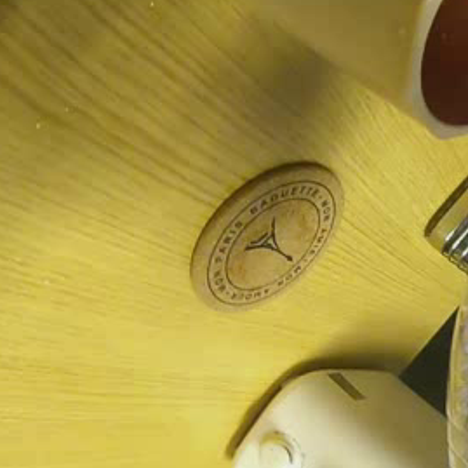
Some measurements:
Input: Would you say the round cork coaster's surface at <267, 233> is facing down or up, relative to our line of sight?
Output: down
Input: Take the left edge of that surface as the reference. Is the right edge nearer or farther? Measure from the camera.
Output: farther
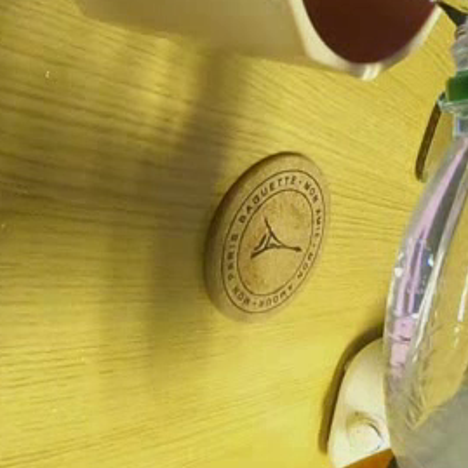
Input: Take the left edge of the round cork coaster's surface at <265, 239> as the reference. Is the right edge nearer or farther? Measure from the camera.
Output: farther
